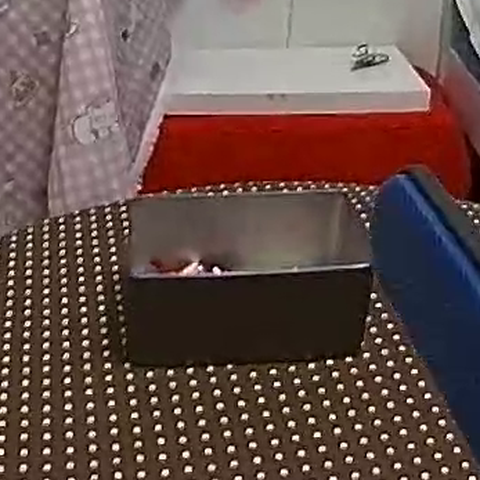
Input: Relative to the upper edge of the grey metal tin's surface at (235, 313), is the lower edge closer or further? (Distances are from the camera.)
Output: Further
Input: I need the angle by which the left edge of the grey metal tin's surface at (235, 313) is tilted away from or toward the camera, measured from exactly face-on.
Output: 3 deg toward
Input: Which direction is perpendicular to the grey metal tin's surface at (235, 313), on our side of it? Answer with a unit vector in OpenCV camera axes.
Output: (0.06, 0.52, -0.85)
